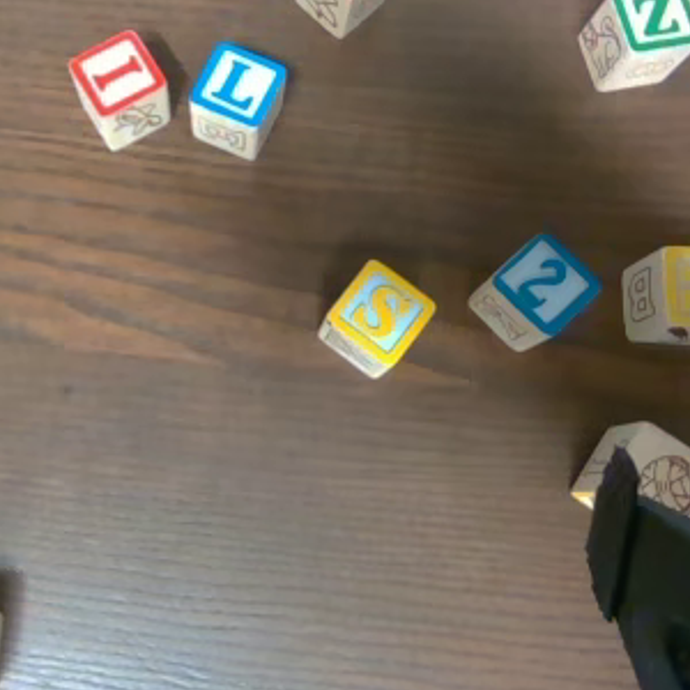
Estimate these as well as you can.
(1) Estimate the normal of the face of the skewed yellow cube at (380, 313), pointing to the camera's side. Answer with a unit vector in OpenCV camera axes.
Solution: [0.12, -0.18, -0.98]
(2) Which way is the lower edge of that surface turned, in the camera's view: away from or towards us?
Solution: Towards
